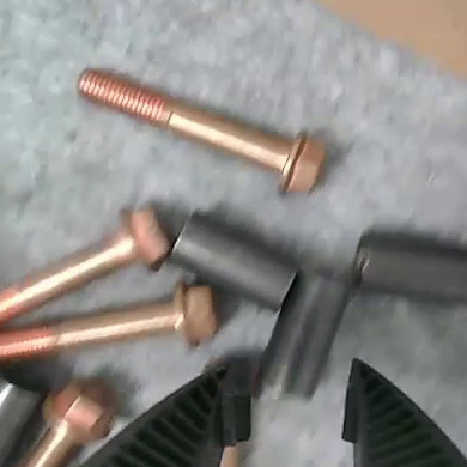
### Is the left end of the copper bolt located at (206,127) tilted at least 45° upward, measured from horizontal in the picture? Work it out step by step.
Ends: left (79,78); right (319,170)
Result: No

